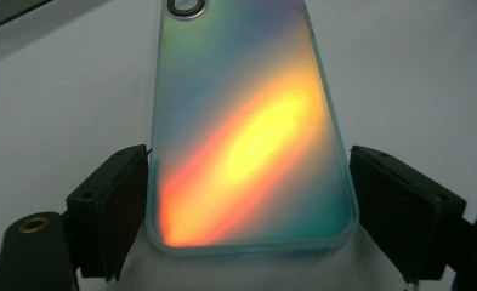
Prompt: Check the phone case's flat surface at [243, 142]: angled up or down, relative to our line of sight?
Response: up

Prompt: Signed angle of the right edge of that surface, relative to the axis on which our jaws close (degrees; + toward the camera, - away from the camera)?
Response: 0

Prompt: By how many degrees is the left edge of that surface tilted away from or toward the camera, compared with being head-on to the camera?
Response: toward by 5 degrees

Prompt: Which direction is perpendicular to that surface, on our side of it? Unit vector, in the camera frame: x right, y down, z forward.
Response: x=0.06, y=-0.43, z=-0.90

